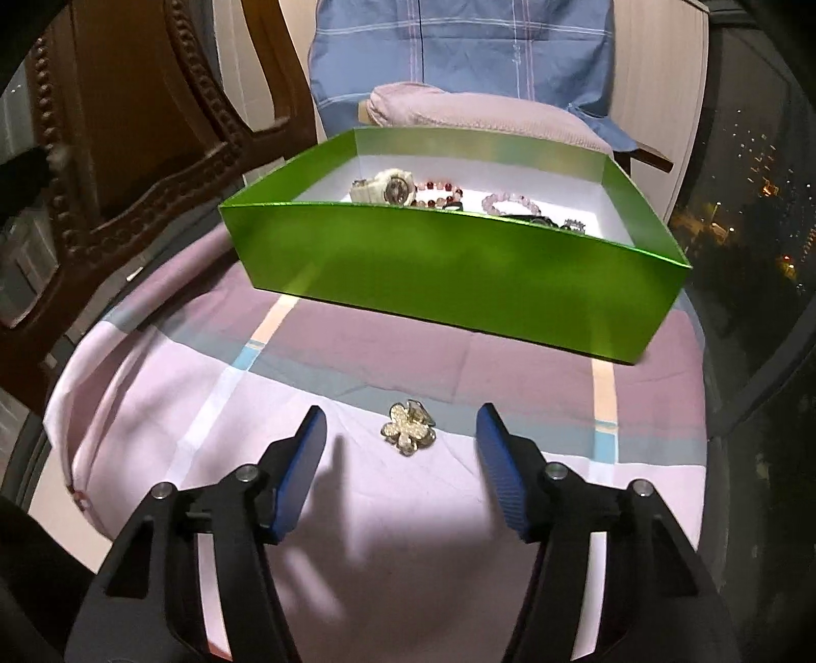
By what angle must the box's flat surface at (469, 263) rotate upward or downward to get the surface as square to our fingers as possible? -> Turn it upward by 35 deg
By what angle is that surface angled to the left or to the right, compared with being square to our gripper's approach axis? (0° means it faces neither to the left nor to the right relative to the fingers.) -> To the left by 23 deg
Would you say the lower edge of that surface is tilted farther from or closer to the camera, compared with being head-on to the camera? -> Farther from the camera
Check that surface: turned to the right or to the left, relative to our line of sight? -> To the left
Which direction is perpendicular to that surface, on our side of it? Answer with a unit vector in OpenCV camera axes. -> (-0.31, 0.72, -0.62)
